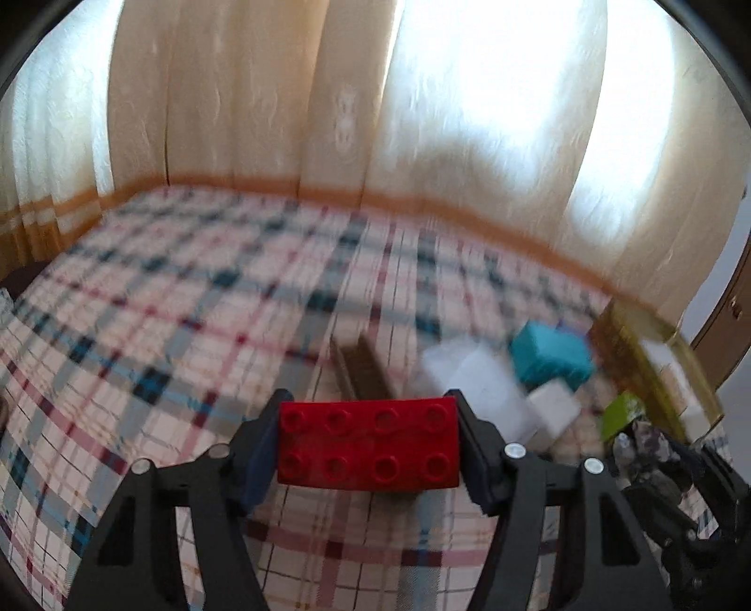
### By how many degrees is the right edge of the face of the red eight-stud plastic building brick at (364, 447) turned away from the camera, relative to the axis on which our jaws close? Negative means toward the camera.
-10

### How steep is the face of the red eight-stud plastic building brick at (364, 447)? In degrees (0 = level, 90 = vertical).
32°

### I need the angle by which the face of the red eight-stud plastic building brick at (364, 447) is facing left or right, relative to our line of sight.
10° left

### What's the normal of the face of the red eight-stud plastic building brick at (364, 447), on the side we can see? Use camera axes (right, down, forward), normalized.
x=-0.14, y=-0.41, z=-0.90

